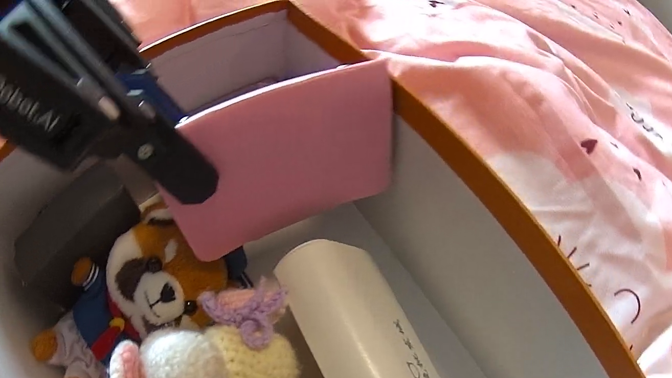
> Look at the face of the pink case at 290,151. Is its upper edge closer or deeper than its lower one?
closer
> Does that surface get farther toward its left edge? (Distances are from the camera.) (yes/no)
no
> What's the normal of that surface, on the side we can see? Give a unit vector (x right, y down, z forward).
x=0.37, y=0.50, z=-0.79
